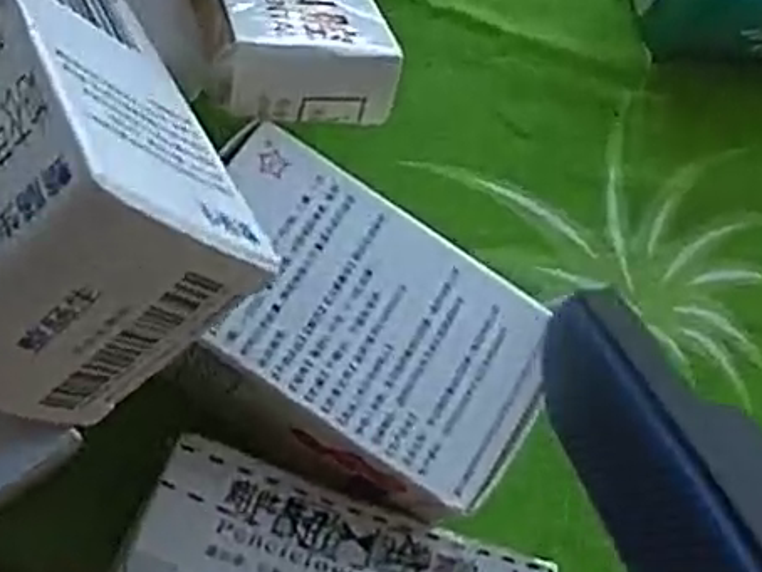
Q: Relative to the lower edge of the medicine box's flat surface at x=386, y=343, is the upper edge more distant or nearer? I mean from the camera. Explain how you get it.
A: Normal (right, down, forward): (0.33, -0.25, -0.91)
Result: more distant
